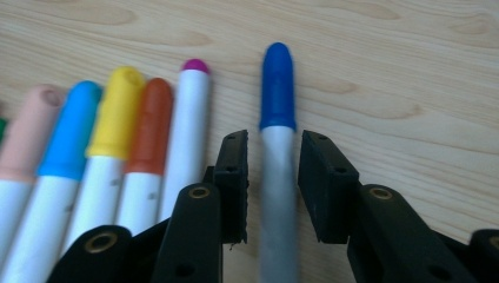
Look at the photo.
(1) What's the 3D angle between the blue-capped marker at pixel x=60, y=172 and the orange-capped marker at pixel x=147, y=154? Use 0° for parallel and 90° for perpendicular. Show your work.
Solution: Ends: lower x=24, y=282; upper x=89, y=81
Axis, upper to lower (right, down, forward): (-0.08, 0.95, -0.31)
Other ends: upper x=161, y=79; lower x=133, y=234
Other axis, lower to upper: (0.04, -0.94, 0.34)
Result: 3°.
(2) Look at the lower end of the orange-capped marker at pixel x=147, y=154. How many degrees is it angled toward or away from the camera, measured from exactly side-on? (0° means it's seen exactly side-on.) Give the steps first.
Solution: Ends: lower x=133, y=234; upper x=161, y=79
Axis, upper to lower (right, down, forward): (-0.04, 0.94, -0.34)
Result: Toward by 16°.
